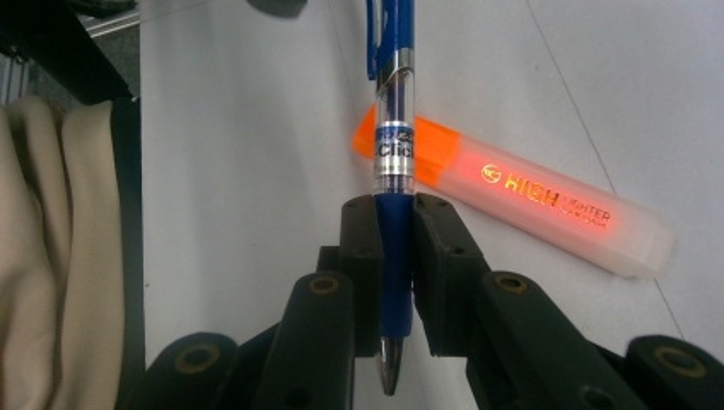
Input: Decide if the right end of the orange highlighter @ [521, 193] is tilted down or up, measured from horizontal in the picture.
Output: down
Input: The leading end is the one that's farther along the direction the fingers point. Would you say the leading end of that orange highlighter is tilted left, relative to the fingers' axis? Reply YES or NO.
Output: YES
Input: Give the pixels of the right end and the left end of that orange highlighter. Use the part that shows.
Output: [670, 256] and [404, 144]
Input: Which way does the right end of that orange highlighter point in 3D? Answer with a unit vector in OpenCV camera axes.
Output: x=0.86, y=0.42, z=-0.28
